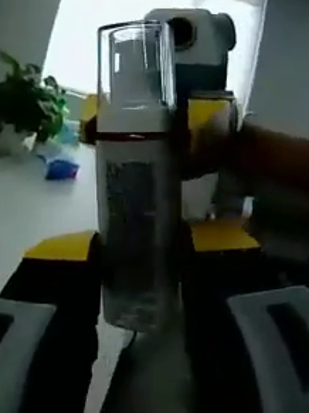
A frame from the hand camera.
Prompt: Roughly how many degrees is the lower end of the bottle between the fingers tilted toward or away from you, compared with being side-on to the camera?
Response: away from me by 14 degrees

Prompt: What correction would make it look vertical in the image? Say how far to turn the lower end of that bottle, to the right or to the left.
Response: turn it to the left by 1 degree

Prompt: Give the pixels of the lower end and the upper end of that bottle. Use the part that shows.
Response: x=140, y=331 and x=136, y=22

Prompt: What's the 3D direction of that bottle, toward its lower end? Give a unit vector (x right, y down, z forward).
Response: (0.01, 0.96, 0.27)

